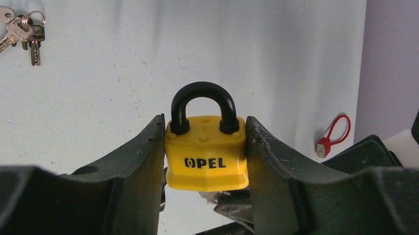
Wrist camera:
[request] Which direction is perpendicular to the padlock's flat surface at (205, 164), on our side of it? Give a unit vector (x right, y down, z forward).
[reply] x=-0.02, y=0.42, z=-0.91
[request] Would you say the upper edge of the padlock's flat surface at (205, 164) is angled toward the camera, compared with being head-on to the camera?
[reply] yes
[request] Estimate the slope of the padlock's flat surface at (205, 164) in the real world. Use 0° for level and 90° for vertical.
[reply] 38°
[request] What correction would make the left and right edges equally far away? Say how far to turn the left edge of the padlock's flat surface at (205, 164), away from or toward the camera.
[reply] turn it 2° toward the camera
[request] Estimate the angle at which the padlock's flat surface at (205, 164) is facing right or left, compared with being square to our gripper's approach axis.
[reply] 1° left
